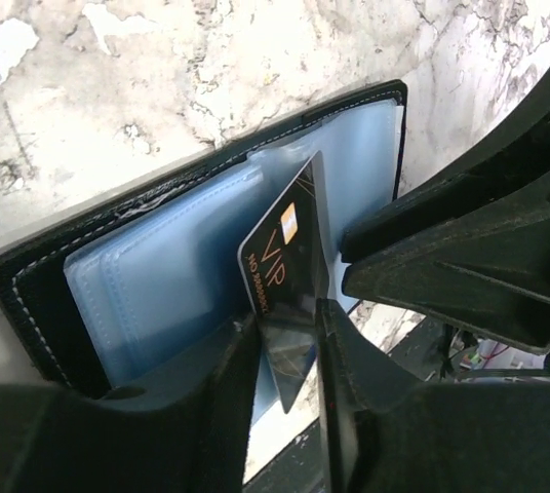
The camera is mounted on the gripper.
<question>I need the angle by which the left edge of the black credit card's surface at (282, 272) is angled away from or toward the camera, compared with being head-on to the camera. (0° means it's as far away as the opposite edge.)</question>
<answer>toward by 59°</answer>
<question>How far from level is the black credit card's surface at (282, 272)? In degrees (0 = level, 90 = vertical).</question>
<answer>9°</answer>
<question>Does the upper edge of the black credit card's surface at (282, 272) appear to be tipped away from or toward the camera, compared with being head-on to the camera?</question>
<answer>toward</answer>
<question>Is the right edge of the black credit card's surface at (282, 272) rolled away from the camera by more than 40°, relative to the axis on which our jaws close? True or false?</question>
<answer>true</answer>
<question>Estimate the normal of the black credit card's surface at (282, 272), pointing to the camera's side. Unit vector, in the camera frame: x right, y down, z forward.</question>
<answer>[0.83, 0.18, -0.53]</answer>
